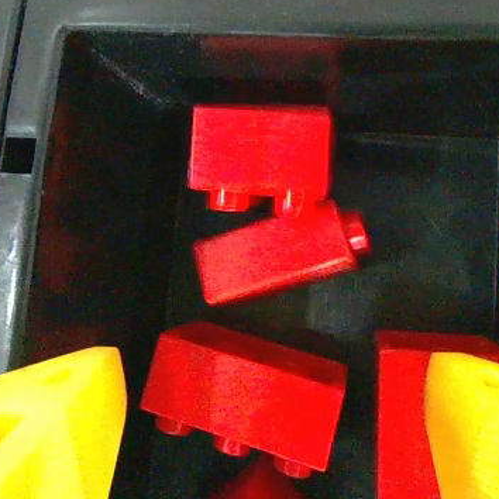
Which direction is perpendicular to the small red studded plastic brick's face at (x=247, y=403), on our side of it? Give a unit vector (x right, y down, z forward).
[-0.18, -0.01, -0.98]

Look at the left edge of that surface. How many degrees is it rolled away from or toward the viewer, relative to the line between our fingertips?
8° away

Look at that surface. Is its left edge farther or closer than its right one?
farther

